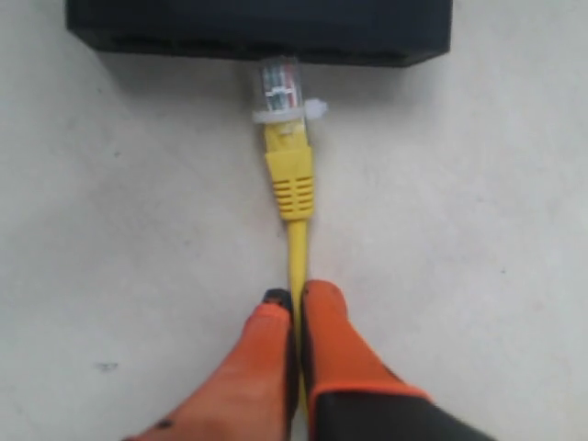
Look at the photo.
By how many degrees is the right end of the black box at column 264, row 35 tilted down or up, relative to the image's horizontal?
Down by 1 deg
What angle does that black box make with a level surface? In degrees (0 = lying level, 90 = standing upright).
4 deg
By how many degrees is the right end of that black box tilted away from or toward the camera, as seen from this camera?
Away by 5 deg
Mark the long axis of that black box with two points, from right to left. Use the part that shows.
column 450, row 37 and column 68, row 31
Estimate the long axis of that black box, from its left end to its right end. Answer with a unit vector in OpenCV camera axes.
[0.99, -0.04, 0.13]
